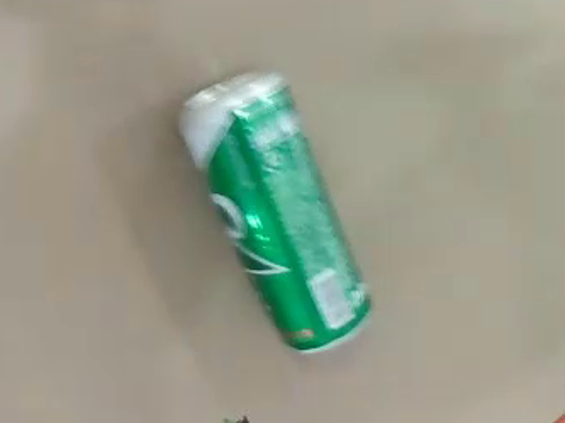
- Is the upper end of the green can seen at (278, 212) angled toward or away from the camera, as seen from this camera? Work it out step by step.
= Ends: upper (224, 80); lower (335, 343)
Axis, lower to upper (right, down, forward): x=-0.37, y=-0.88, z=-0.29
Result: toward
